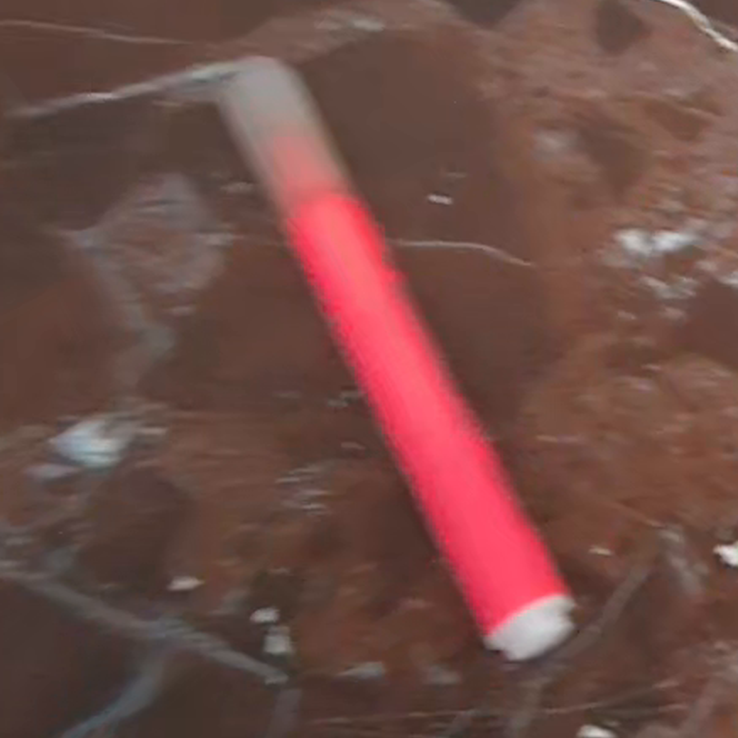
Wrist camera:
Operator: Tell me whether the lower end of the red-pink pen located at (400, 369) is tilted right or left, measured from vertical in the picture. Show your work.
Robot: Ends: lower (546, 650); upper (241, 62)
Result: Right
